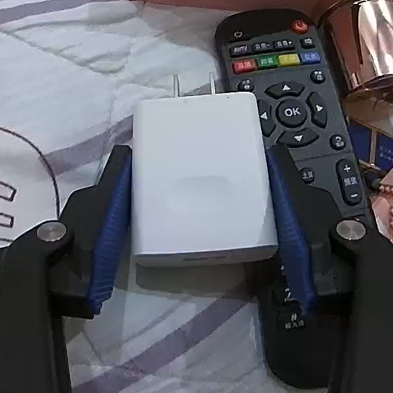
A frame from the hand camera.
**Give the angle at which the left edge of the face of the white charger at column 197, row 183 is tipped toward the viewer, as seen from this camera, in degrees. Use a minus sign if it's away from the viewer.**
-2

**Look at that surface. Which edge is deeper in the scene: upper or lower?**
the upper edge

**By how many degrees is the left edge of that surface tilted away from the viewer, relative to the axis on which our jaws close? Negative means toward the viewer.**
3

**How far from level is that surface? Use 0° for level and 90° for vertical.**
20 degrees

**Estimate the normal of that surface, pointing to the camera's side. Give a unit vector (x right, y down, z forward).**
[-0.04, -0.32, -0.95]

